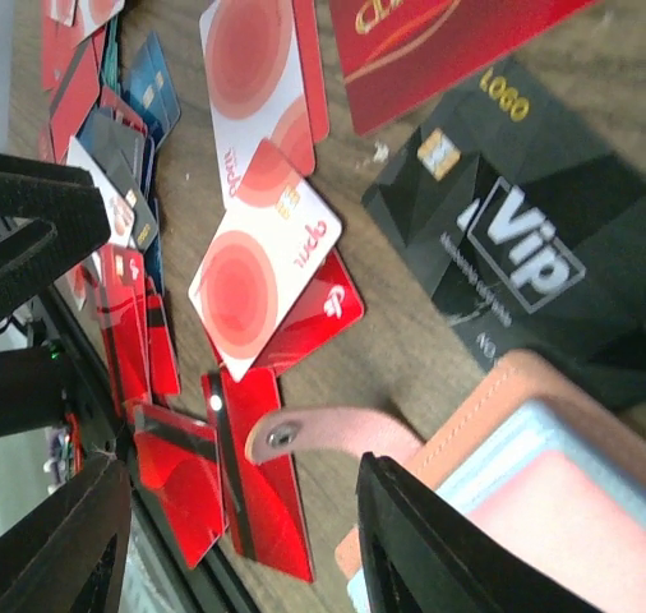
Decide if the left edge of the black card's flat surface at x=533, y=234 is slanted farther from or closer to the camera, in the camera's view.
Farther from the camera.
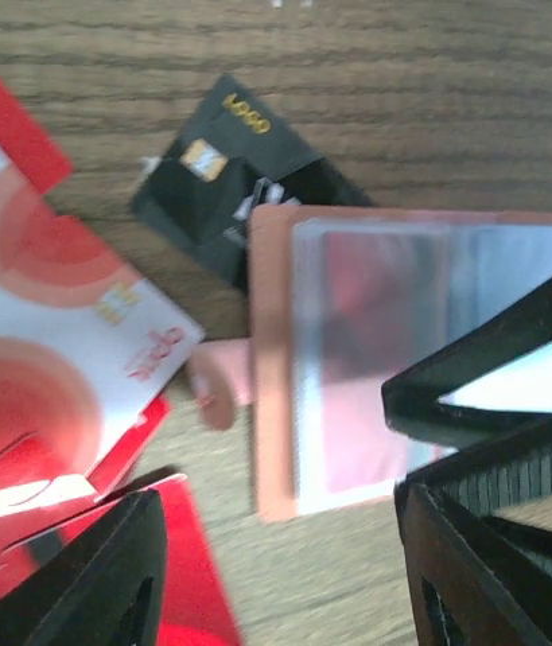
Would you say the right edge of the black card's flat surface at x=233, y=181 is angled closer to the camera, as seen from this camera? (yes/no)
No.
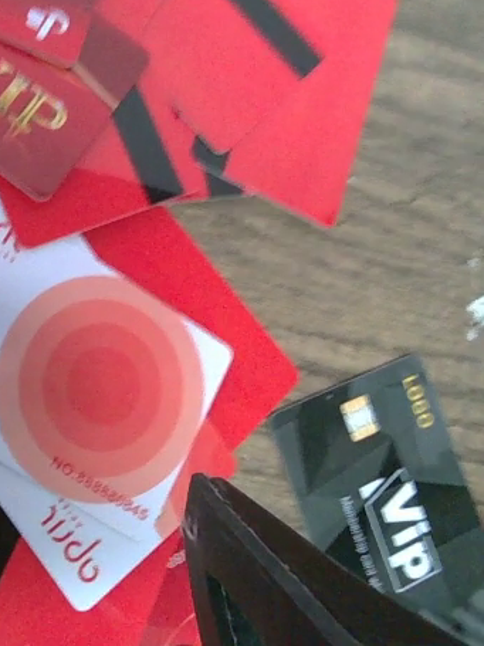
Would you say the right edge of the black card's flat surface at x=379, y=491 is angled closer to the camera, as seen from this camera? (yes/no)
No.
